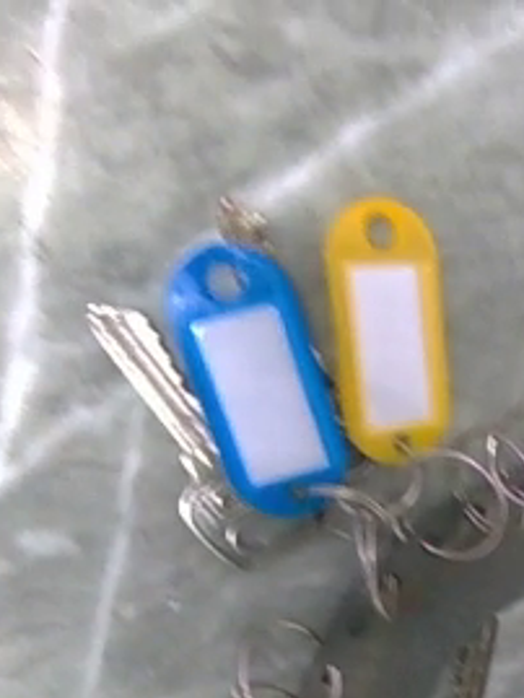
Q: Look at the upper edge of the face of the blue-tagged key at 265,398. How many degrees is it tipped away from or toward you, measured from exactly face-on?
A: 7° toward.
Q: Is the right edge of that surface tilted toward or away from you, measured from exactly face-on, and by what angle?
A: 6° away.
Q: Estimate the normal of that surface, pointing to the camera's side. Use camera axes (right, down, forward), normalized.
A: [0.11, 0.08, -0.99]
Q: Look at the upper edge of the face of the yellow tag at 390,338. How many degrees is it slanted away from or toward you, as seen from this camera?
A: 4° toward.
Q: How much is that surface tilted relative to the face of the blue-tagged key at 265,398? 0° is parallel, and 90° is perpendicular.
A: 3°.
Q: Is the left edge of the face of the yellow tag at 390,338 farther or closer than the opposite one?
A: Closer.
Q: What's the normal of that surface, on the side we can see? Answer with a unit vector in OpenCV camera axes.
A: [0.16, 0.07, -0.98]
